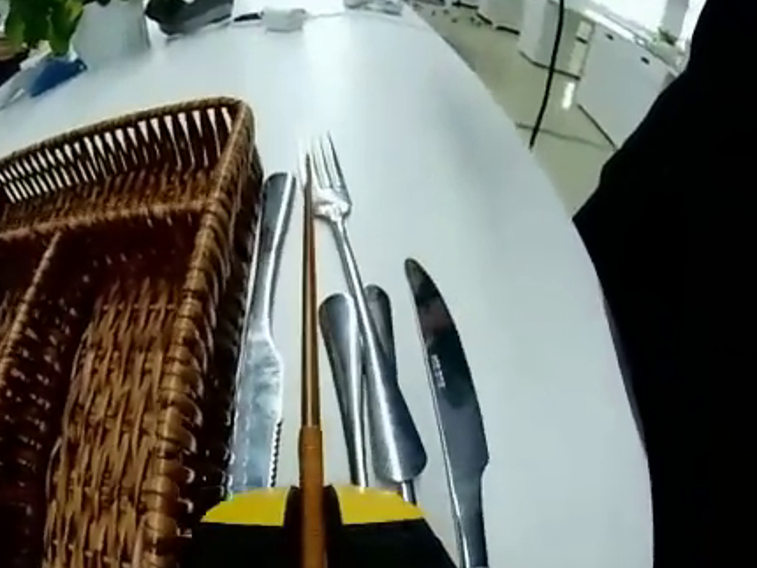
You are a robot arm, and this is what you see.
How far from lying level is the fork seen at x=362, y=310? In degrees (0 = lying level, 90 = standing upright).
0 deg
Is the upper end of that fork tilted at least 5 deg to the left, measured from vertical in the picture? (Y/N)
Y
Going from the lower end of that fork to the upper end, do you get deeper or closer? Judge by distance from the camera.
deeper
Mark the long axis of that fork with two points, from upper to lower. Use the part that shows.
x=311, y=140 and x=402, y=482
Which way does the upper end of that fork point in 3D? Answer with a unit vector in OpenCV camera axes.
[-0.25, -0.79, 0.55]
